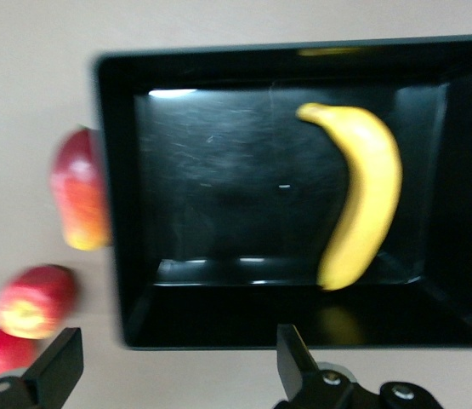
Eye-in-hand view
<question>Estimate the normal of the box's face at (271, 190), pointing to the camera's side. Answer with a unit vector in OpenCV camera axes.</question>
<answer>x=0.06, y=0.24, z=-0.97</answer>
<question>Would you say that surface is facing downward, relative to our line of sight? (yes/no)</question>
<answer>Yes.</answer>
